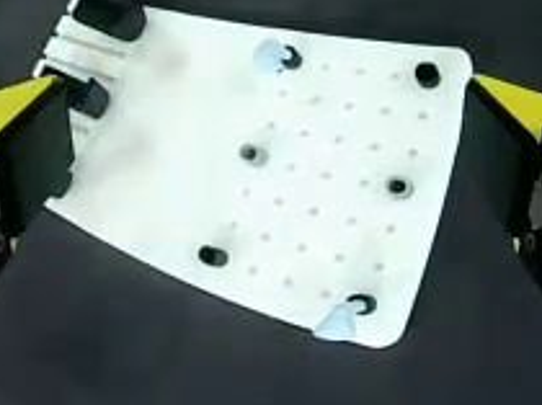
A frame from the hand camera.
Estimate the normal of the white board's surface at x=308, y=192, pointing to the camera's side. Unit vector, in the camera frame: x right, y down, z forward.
(-0.38, -0.19, -0.90)

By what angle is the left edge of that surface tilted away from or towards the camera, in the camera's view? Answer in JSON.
{"direction": "away", "degrees": 20}

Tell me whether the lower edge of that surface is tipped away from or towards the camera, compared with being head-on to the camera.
Towards.

